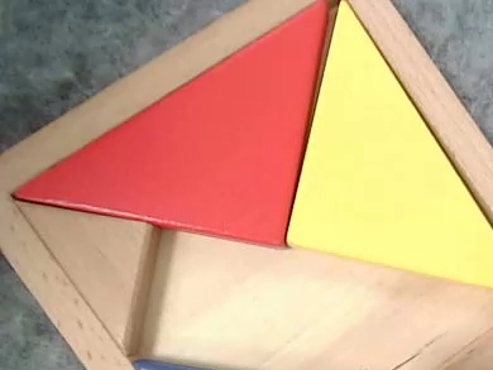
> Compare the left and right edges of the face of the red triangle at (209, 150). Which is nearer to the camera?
Right
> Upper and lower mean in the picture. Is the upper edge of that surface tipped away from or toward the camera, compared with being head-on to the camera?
Away
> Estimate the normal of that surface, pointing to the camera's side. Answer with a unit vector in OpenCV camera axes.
(-0.16, -0.25, -0.96)
